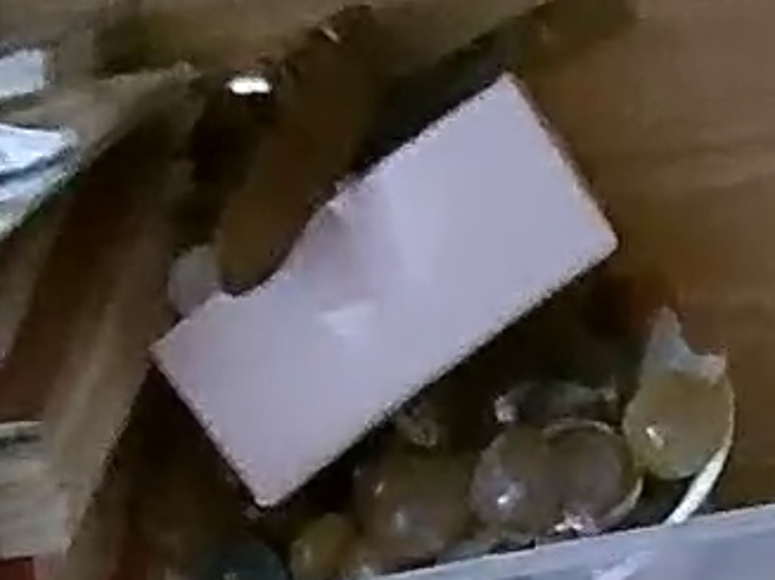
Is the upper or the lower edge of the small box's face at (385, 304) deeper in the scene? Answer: lower
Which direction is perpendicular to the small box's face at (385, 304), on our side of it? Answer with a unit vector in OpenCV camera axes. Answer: (-0.07, 0.16, -0.98)
